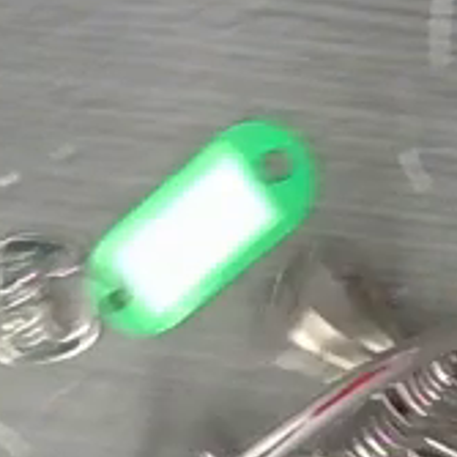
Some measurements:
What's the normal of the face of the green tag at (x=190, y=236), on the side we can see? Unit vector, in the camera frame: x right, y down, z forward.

[-0.04, -0.06, -1.00]

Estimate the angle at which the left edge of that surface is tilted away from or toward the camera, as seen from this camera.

away from the camera by 4°

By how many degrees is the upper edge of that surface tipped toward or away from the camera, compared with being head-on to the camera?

away from the camera by 3°

